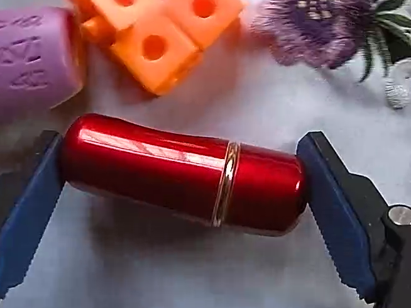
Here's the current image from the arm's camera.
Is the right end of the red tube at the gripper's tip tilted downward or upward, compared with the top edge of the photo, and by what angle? down by 15 degrees
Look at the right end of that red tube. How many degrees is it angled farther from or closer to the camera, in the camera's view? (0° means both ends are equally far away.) closer by 5 degrees
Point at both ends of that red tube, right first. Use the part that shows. column 306, row 201 and column 64, row 138
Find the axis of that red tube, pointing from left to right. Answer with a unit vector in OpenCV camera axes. x=0.97, y=0.25, z=-0.03
